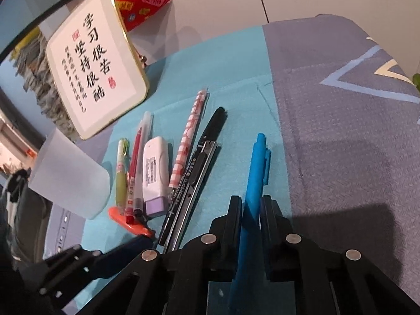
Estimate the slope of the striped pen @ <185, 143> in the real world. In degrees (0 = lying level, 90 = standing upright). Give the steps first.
Ends: upper <204, 88>; lower <171, 200>
Axis, lower to upper (right, down, forward): [0.18, -0.86, 0.48]
Up: [-0.44, -0.51, -0.74]
Result: 0 deg
